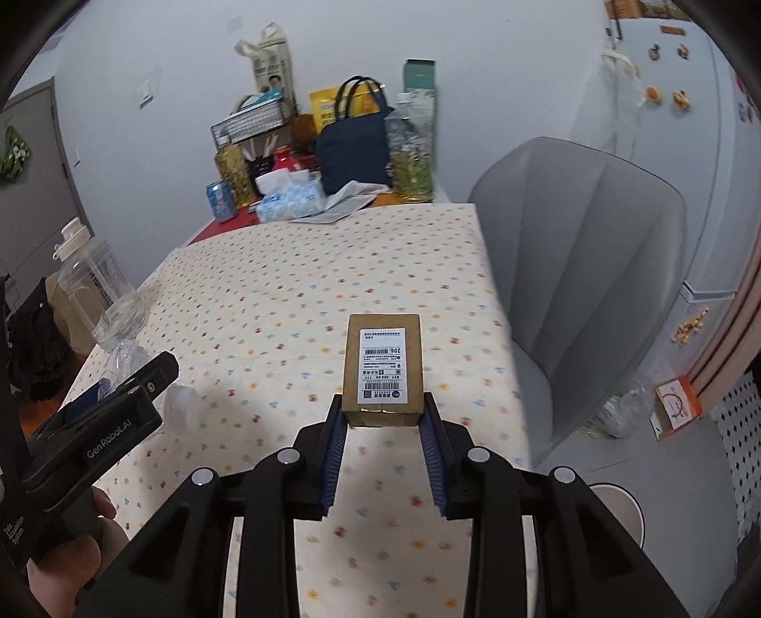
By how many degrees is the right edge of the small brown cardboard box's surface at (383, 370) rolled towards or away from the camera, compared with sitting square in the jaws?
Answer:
Away by 1°.
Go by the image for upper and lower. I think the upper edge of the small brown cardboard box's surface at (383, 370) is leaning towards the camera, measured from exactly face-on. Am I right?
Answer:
No.
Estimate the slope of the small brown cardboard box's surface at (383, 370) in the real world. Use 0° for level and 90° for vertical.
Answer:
16°.
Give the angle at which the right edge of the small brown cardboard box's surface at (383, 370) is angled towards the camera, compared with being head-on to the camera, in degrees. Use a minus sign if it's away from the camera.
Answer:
-1
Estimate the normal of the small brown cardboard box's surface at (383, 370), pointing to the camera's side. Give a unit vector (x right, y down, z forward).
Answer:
x=0.01, y=-0.58, z=-0.82
